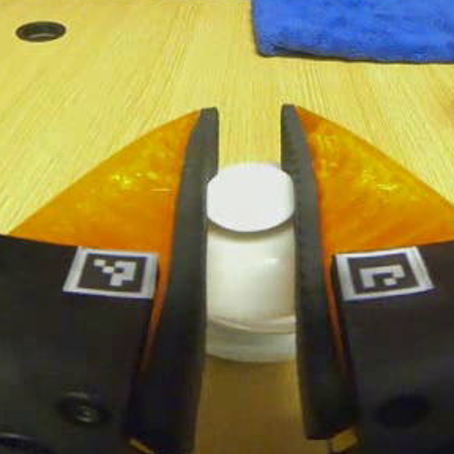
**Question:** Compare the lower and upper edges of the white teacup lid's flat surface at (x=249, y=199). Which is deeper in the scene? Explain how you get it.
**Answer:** Normal (right, down, forward): x=-0.04, y=-0.59, z=-0.81
Result: Upper.

